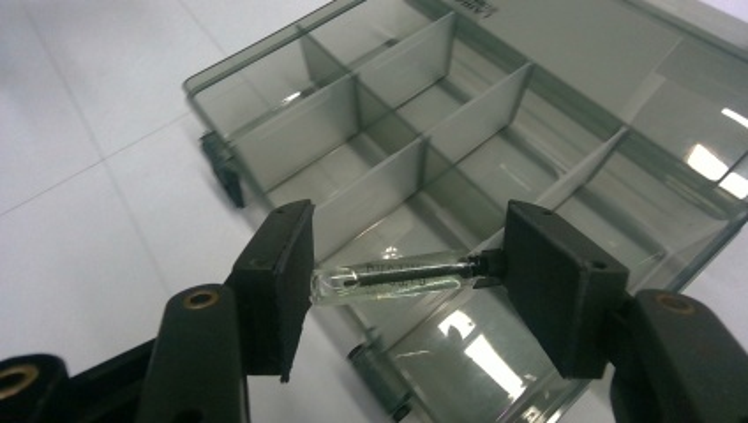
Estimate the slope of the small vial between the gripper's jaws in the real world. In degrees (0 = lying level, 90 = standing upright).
0°
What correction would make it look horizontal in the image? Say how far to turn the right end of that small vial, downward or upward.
turn it 8° downward
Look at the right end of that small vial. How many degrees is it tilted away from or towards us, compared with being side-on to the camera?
2° away from us
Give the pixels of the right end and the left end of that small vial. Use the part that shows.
[480, 266] and [310, 291]
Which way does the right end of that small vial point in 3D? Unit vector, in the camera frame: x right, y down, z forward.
(0.99, -0.14, 0.00)
